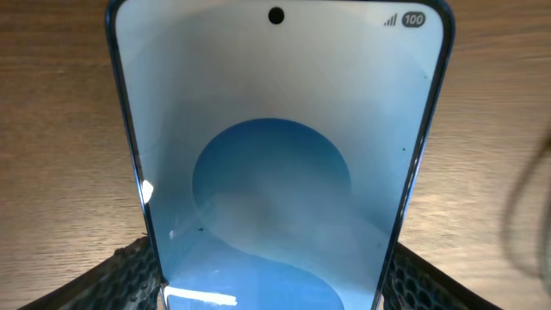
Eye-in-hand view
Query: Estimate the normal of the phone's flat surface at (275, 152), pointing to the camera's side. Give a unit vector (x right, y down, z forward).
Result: [-0.05, 0.38, -0.93]
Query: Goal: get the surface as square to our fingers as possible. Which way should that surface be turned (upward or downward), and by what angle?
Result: turn it 4° down
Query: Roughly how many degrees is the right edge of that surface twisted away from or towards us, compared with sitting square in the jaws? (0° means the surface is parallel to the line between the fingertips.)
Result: 2° towards
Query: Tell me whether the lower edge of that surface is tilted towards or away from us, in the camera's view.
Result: away
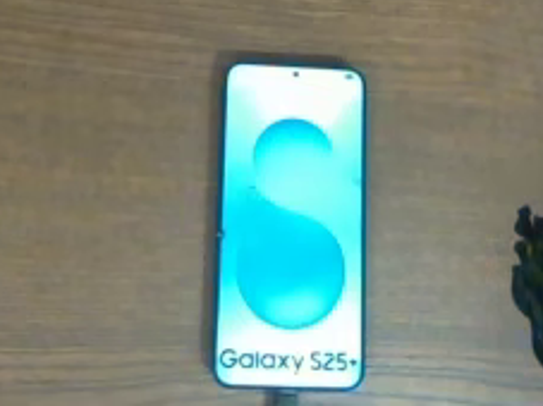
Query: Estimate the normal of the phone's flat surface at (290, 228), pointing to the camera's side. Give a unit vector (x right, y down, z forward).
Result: [0.19, 0.07, -0.98]
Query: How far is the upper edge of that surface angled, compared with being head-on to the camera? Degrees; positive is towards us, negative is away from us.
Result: 6
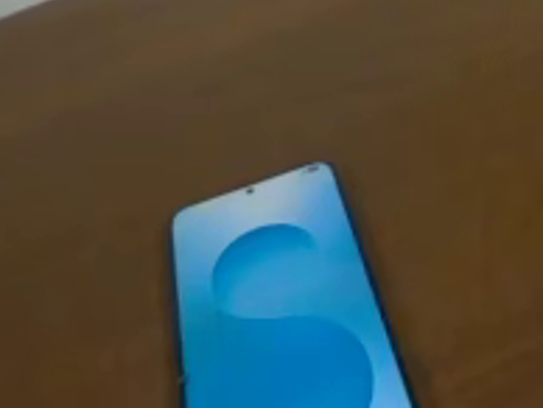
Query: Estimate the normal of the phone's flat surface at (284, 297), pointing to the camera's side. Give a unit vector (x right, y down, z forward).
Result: [-0.30, -0.68, -0.67]
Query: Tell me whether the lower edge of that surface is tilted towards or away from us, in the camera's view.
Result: towards
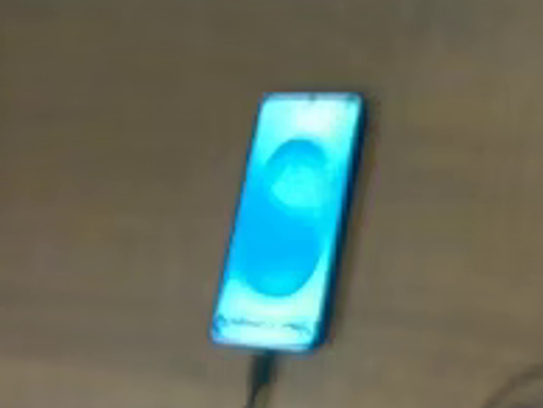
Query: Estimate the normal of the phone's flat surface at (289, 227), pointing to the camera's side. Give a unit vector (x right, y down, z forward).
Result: [-0.58, -0.27, -0.77]
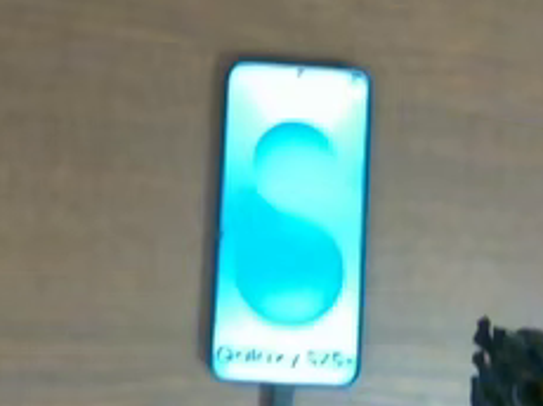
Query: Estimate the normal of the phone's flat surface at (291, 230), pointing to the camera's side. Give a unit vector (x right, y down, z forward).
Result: [0.21, 0.04, -0.98]
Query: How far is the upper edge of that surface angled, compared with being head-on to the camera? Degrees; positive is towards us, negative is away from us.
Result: 4
